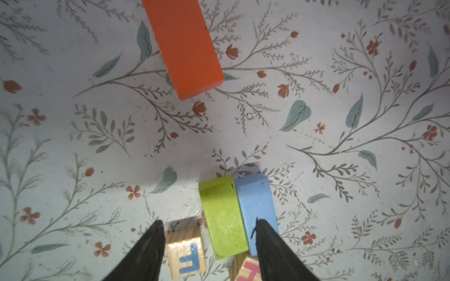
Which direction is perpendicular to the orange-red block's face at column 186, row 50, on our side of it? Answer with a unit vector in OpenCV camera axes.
(0.15, 0.11, -0.98)
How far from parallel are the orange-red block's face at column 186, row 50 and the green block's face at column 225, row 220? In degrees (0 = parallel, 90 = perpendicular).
2°.
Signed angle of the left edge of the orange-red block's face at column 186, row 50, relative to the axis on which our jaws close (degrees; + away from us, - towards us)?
-3
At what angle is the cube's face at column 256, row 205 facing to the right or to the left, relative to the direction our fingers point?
3° to the right.
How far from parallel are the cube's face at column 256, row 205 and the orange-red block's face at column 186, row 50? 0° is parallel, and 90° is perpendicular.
1°.
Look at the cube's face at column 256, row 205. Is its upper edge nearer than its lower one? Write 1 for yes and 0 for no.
1
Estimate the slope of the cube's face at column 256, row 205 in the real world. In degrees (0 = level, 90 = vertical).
3°.
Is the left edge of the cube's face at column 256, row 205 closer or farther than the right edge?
Closer.
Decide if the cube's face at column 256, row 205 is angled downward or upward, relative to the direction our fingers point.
Upward.
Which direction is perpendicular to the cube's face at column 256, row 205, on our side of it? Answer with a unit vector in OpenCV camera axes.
(0.14, 0.12, -0.98)
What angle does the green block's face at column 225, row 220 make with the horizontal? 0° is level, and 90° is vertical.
2°.
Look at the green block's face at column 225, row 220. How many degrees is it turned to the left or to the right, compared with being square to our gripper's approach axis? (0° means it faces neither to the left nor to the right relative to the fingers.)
6° to the right.
